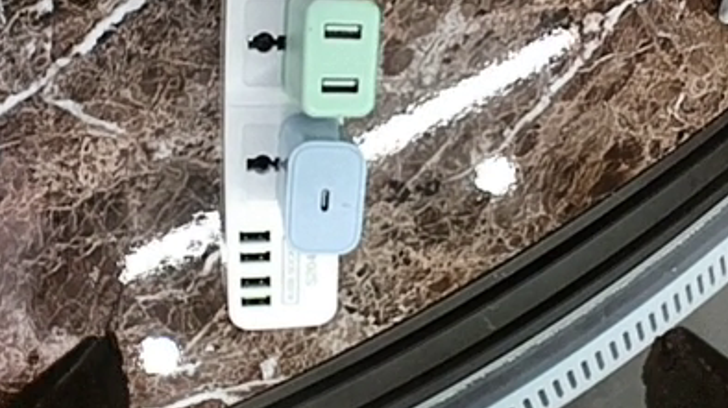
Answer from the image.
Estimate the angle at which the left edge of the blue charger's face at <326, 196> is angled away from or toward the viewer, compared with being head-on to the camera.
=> 8 deg toward the viewer.
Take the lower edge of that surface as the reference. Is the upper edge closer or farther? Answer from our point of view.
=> Closer.
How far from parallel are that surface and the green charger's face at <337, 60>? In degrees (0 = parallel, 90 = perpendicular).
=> 3 deg.
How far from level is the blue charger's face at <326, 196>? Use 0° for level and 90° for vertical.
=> 4 deg.
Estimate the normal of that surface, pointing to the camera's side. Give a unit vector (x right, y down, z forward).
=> x=0.19, y=0.35, z=-0.91
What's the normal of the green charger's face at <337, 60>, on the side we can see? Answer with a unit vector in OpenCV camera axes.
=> x=0.25, y=0.34, z=-0.91
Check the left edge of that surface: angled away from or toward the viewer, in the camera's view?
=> Toward the viewer.
